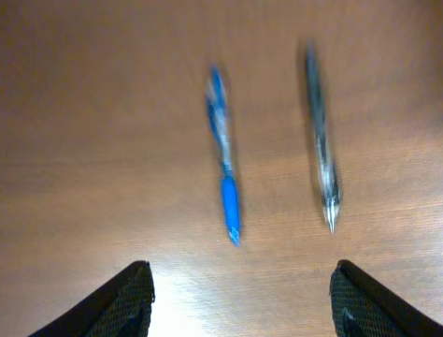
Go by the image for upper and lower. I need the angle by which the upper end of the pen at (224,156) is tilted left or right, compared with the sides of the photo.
8° left.
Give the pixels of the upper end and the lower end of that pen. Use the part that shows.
(212,66) and (236,244)
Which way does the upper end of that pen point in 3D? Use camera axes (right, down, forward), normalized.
(-0.14, -0.99, -0.01)
